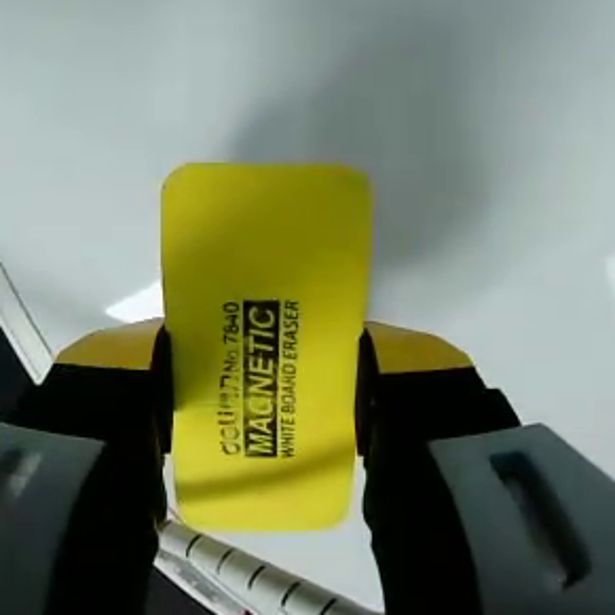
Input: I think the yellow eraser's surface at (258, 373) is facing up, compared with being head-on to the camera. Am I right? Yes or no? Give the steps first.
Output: Normal (right, down, forward): (0.12, 0.26, -0.96)
Result: no
